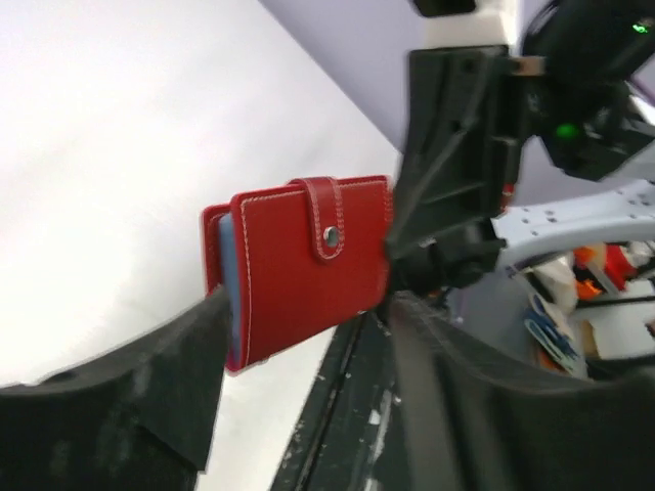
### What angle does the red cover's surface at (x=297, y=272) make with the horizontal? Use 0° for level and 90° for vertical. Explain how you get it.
Normal (right, down, forward): x=0.63, y=0.14, z=-0.77
Up: x=0.62, y=-0.43, z=-0.65
Result: 34 degrees

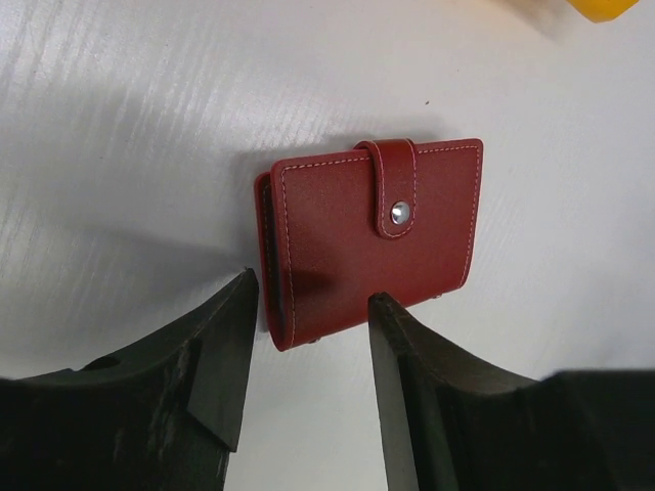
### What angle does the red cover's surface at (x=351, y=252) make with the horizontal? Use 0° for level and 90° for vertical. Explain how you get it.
Normal (right, down, forward): x=0.51, y=0.28, z=-0.82
Up: x=0.50, y=0.27, z=-0.82
Result: 1 degree

